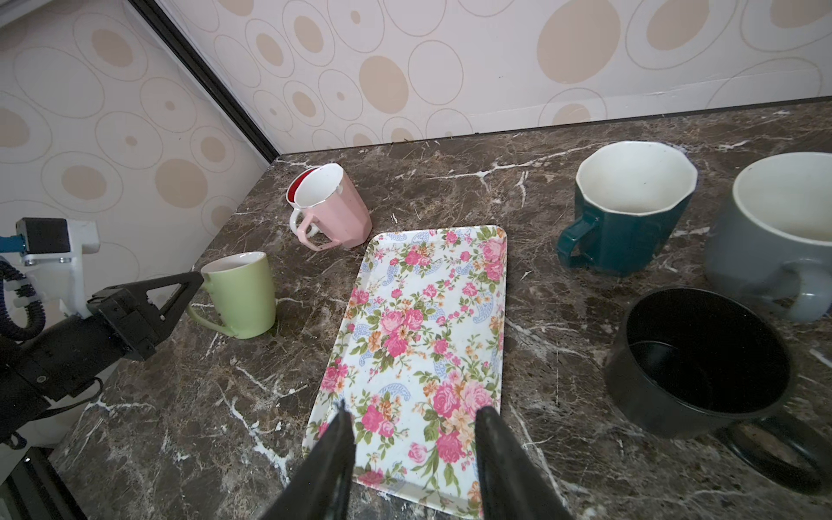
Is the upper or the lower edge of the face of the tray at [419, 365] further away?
Upper.

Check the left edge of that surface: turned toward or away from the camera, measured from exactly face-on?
Away.

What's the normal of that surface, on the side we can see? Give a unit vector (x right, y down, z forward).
x=-0.35, y=-0.56, z=-0.76

